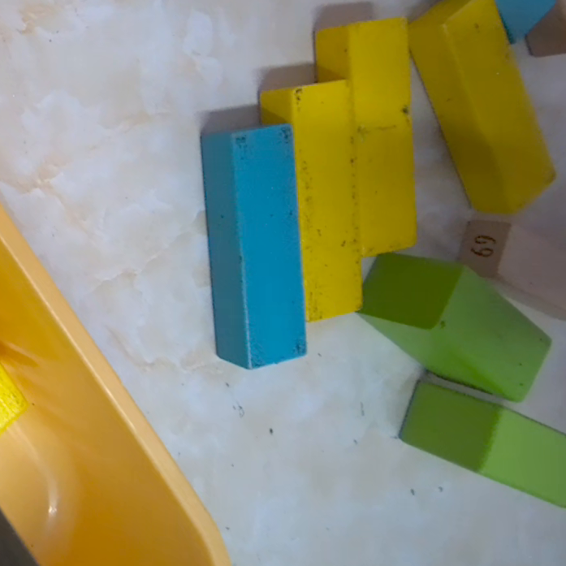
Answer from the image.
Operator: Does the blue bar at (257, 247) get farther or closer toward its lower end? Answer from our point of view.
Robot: farther
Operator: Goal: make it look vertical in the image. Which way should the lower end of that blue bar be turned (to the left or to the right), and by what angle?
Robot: turn it to the left by 5 deg
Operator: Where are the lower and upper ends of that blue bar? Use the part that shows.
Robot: (268, 370) and (247, 128)
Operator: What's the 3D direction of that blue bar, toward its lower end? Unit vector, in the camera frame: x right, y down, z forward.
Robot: (0.03, 0.96, 0.27)
